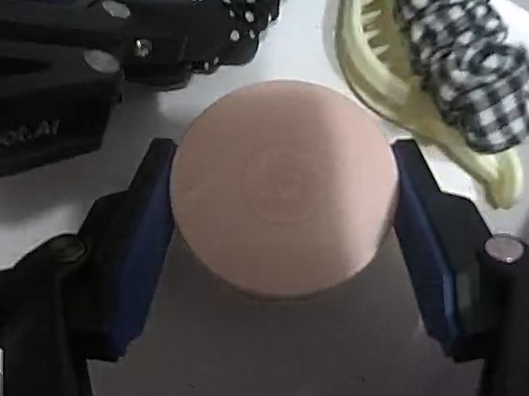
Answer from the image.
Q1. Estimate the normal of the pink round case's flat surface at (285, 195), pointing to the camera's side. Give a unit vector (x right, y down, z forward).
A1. x=-0.03, y=-0.22, z=-0.98

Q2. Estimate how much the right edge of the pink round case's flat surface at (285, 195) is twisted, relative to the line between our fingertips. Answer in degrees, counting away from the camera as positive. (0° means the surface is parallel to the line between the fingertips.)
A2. 0

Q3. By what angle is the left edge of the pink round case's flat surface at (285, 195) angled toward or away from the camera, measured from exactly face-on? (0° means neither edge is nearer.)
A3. 0°.

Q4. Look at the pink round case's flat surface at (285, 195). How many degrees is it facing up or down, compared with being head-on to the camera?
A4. 13° up.

